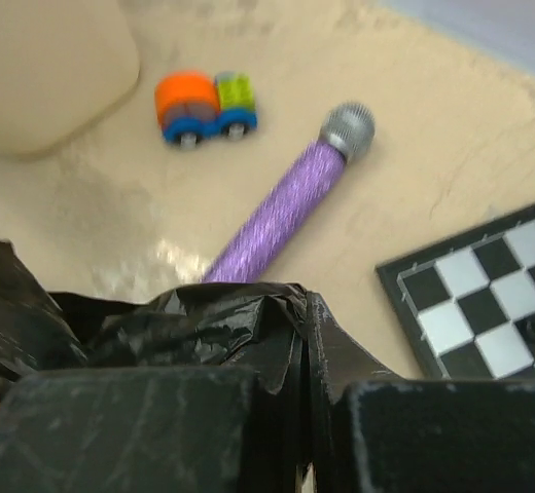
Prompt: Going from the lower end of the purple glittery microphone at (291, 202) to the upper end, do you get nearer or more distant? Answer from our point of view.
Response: more distant

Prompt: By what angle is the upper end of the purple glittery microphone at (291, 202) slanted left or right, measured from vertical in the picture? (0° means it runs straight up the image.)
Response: right by 39 degrees

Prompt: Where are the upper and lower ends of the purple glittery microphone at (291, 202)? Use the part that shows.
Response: (367, 108) and (217, 293)

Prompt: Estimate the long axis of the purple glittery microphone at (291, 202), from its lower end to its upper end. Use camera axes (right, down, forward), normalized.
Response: (0.61, -0.77, 0.17)

